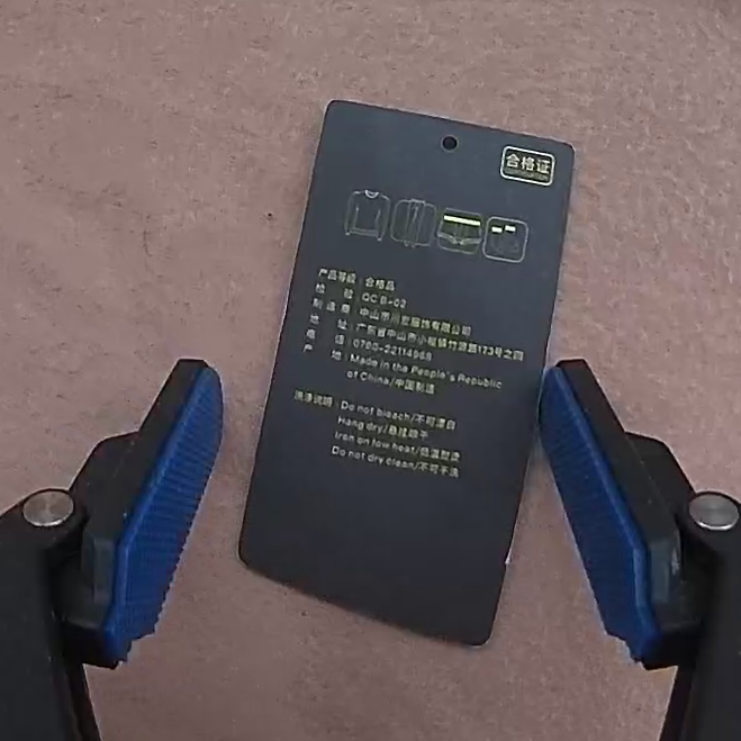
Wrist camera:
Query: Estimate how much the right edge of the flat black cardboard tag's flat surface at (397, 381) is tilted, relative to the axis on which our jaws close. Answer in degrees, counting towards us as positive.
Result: 4
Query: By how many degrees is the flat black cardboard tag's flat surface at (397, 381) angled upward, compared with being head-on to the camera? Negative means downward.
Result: -1
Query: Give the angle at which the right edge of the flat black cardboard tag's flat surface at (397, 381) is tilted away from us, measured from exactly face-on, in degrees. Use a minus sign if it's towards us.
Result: -2
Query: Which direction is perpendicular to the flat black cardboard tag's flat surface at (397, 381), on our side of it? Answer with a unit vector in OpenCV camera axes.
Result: [-0.08, 0.01, -1.00]
